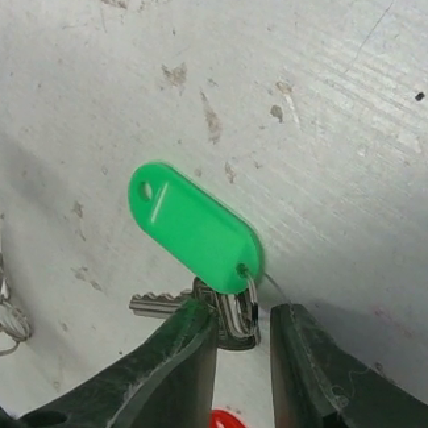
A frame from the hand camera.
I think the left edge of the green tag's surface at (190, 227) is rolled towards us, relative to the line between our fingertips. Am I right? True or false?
false
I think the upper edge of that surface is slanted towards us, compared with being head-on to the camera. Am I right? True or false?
true
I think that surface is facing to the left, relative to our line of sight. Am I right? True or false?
true
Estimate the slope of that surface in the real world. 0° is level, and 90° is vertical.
8°
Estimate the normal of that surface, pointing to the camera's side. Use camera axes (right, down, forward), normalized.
[-0.64, 0.15, -0.75]
